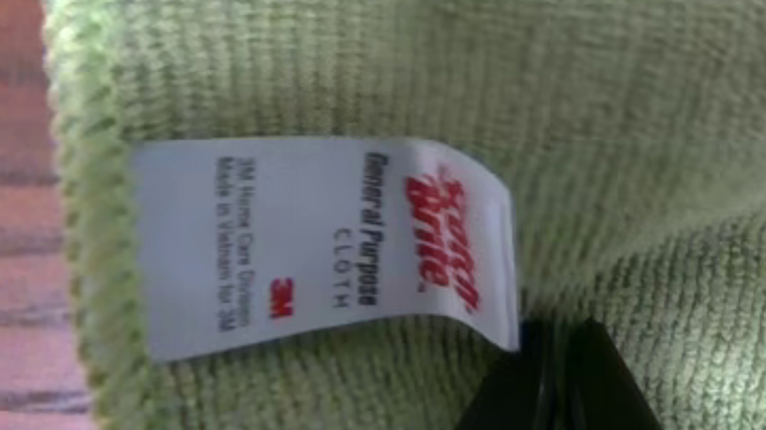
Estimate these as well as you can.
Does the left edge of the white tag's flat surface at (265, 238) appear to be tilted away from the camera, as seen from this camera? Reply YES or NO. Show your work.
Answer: Normal (right, down, forward): [-0.08, 0.17, -0.98]
Result: YES
